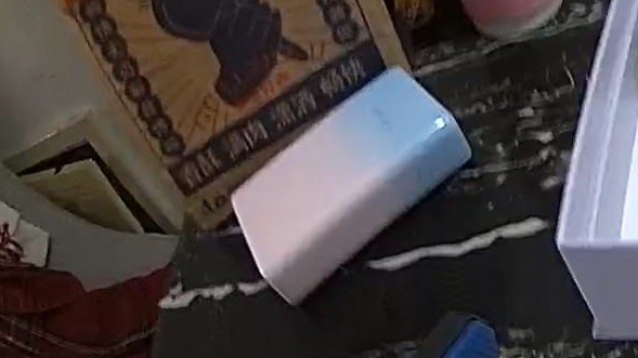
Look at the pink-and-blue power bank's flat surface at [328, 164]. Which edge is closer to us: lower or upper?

The lower edge.

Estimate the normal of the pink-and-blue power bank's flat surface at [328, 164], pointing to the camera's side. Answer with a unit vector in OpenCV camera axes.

x=-0.50, y=-0.62, z=-0.61

